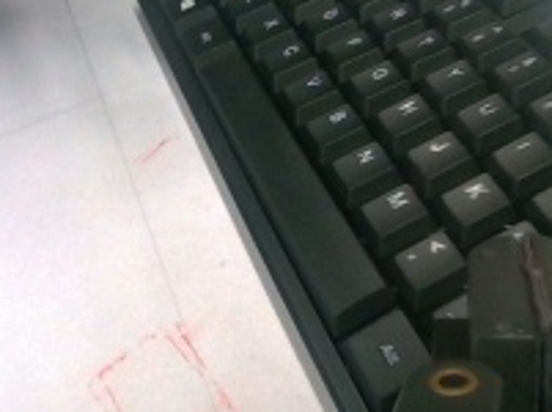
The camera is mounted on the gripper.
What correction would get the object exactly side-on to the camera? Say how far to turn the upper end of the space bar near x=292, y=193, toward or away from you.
Turn it toward me by 47°
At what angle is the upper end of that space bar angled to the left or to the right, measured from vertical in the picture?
To the left by 29°
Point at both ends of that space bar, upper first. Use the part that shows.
x=212, y=50 and x=365, y=323
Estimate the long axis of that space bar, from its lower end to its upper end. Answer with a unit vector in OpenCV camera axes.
x=-0.33, y=-0.65, z=0.69
